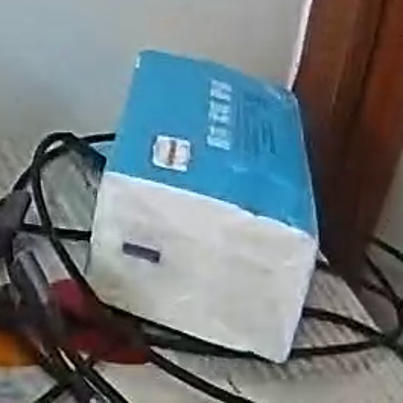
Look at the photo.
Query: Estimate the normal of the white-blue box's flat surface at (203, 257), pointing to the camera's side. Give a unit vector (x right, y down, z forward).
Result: x=-0.05, y=0.40, z=-0.92
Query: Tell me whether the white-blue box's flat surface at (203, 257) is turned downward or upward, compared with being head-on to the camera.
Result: Down
